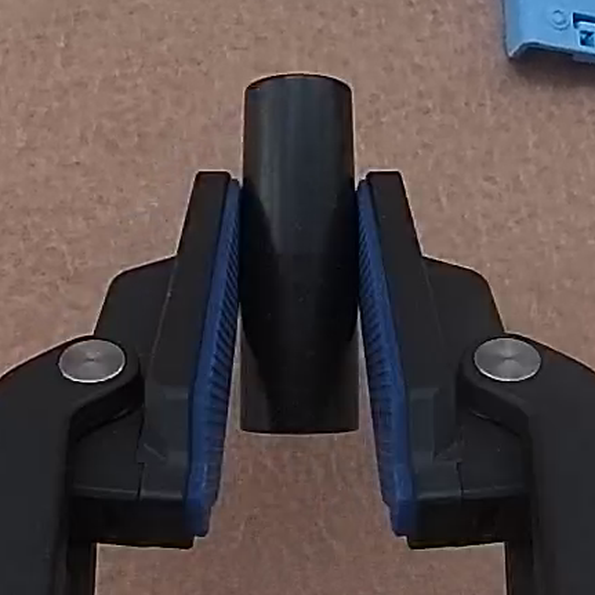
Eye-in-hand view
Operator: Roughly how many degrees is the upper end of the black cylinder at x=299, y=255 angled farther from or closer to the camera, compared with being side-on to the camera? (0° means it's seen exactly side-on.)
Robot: Farther from the camera by 8°.
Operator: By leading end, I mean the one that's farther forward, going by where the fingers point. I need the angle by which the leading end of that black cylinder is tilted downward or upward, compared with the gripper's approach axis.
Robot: Upward by 48°.
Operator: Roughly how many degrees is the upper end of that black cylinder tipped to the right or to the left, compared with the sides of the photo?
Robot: To the right by 3°.
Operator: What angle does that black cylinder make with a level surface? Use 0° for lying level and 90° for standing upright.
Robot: 4°.
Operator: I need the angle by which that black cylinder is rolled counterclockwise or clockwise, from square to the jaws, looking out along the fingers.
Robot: Clockwise by 4°.
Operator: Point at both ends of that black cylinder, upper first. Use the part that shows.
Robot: x=308, y=75 and x=289, y=433
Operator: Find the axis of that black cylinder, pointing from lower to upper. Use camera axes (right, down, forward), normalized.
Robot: x=0.05, y=-0.99, z=0.09
